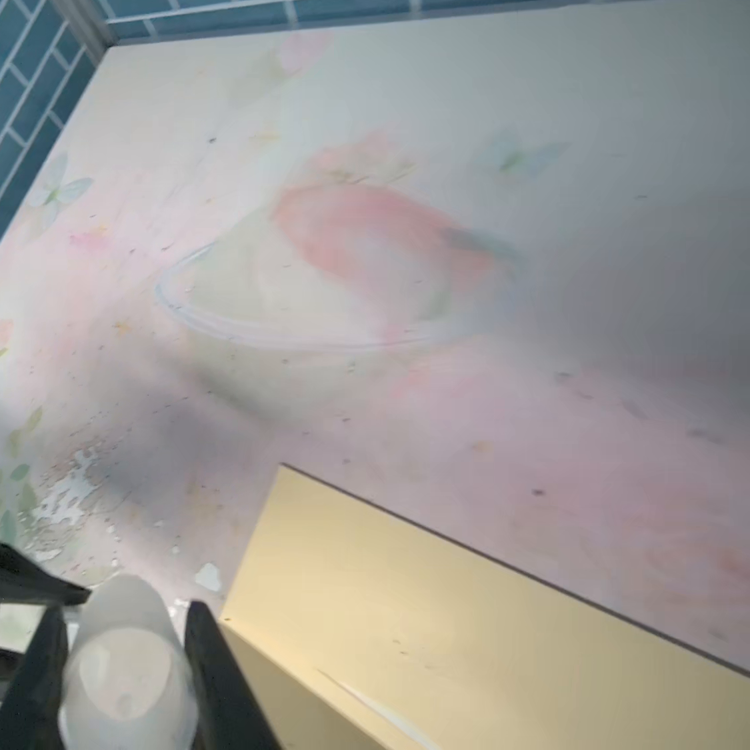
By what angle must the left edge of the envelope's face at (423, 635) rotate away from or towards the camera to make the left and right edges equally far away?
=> Turn it 3° towards the camera
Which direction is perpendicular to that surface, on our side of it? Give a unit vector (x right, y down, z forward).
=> x=-0.11, y=-0.33, z=-0.94
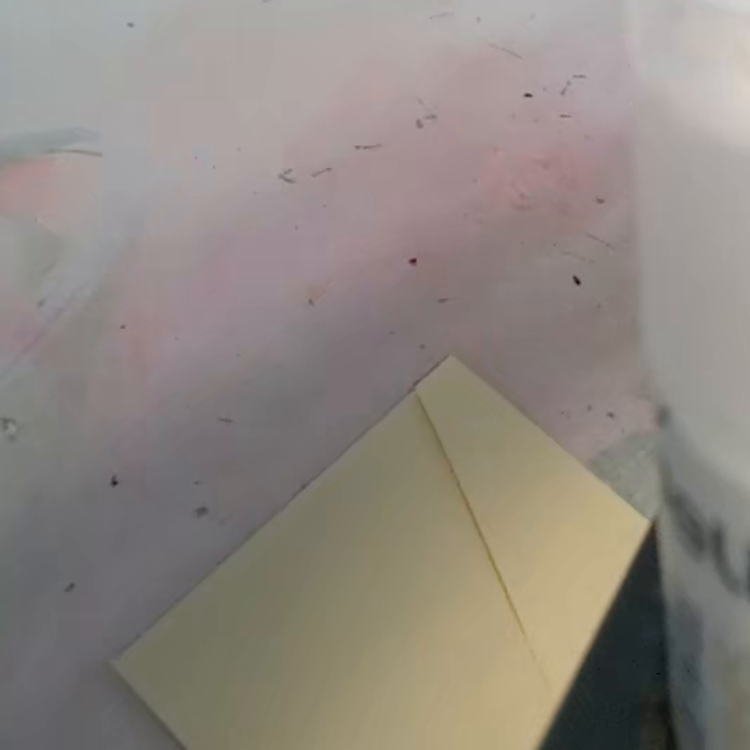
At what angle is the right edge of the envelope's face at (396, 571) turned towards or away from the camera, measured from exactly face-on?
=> 4° towards
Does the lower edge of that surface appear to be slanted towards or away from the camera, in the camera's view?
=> Towards
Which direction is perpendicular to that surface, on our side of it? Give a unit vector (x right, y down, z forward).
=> x=-0.07, y=-0.55, z=-0.83
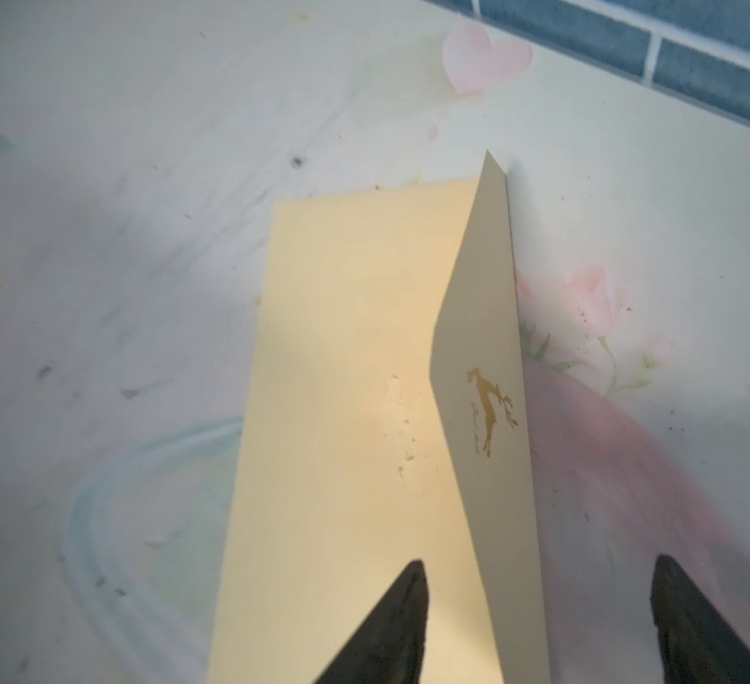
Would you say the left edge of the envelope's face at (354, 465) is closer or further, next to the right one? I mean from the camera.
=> Further
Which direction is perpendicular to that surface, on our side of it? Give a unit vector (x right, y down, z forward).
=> x=-0.40, y=-0.38, z=-0.83
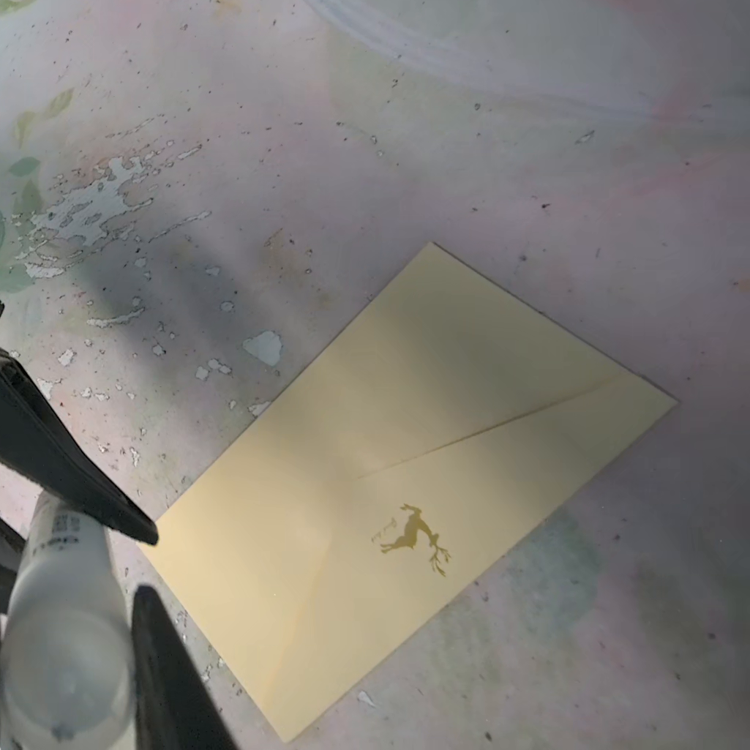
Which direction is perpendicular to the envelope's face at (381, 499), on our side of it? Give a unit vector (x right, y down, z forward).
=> x=0.10, y=-0.16, z=-0.98
